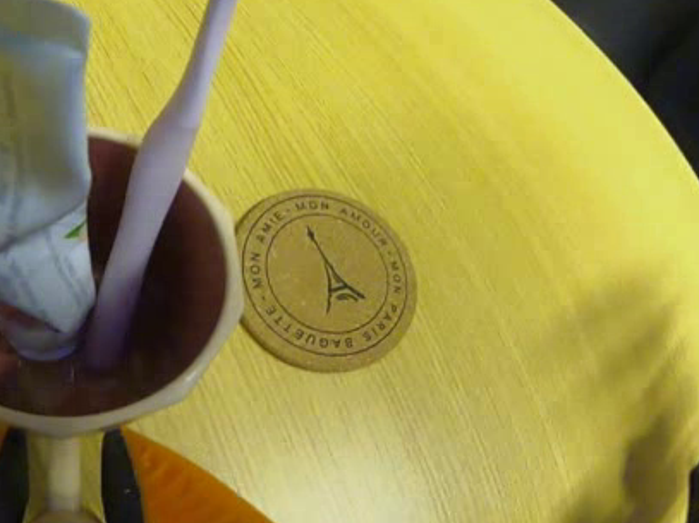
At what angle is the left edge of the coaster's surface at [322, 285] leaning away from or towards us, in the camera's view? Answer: 28° towards us
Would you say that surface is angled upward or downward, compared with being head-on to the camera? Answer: Upward
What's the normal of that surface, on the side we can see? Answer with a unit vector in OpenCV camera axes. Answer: (0.48, -0.37, -0.80)
